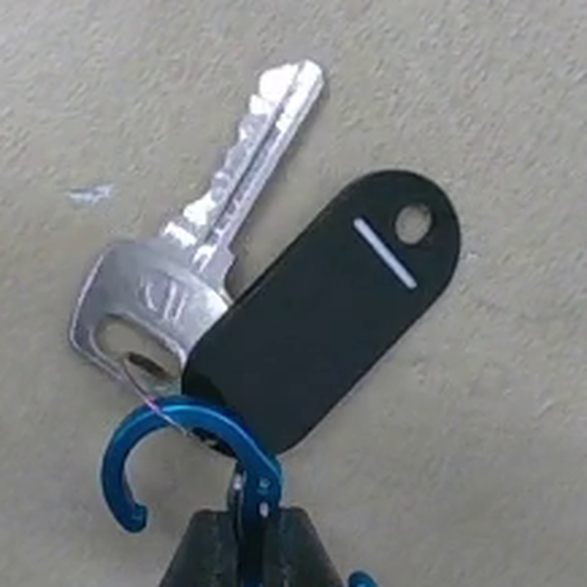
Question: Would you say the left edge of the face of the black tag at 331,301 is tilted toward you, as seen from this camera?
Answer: yep

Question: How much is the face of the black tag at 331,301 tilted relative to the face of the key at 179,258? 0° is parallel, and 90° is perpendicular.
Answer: 7°

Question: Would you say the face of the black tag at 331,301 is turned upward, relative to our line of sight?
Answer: nope

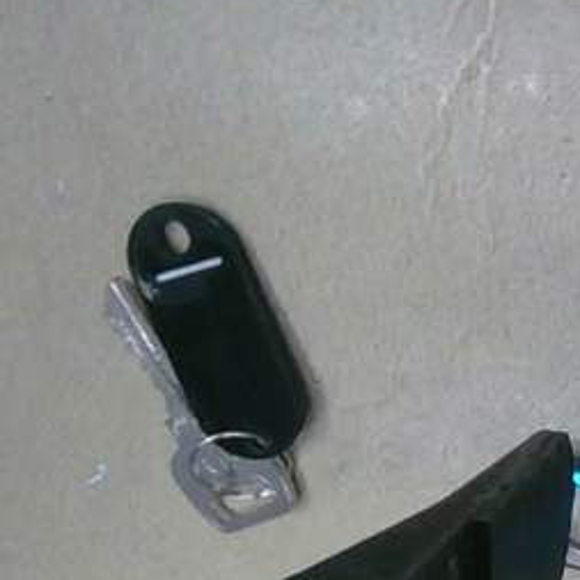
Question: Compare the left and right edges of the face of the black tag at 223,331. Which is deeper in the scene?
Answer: the left edge

